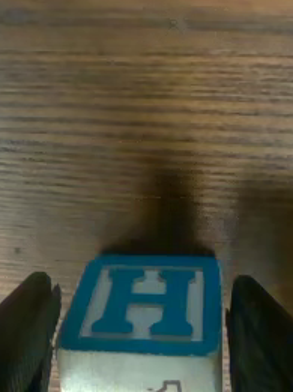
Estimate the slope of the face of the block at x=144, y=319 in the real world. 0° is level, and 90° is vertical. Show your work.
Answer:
Normal (right, down, forward): (-0.03, -0.89, -0.45)
Up: (-0.12, 0.44, -0.89)
Result: 89 deg.
